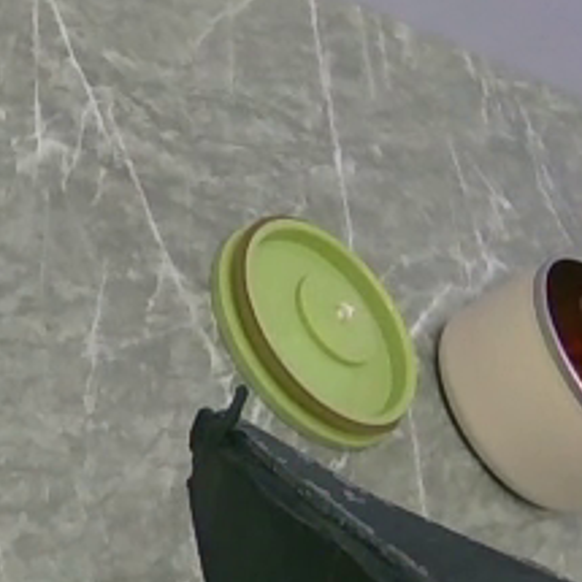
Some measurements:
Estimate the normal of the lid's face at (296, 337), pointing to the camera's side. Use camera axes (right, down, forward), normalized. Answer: x=0.70, y=-0.46, z=-0.54
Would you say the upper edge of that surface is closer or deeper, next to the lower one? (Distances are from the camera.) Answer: deeper
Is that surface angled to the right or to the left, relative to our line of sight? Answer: right
